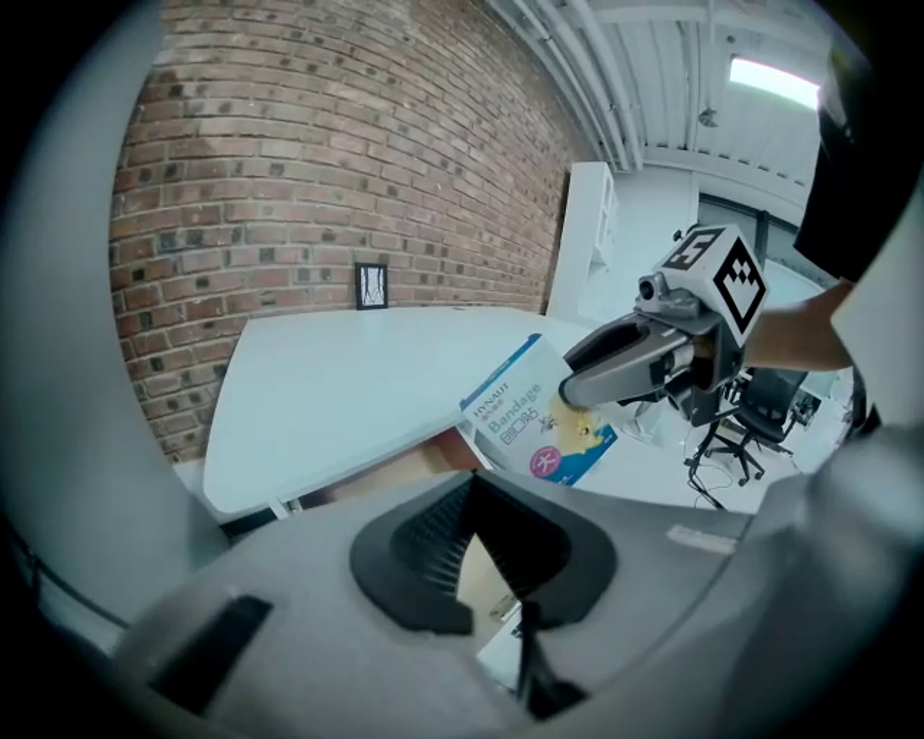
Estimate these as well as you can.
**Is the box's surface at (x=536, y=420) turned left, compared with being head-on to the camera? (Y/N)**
N

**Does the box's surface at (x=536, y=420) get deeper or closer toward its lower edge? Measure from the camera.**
deeper

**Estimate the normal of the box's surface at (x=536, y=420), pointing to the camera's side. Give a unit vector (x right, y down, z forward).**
x=0.08, y=0.12, z=-0.99

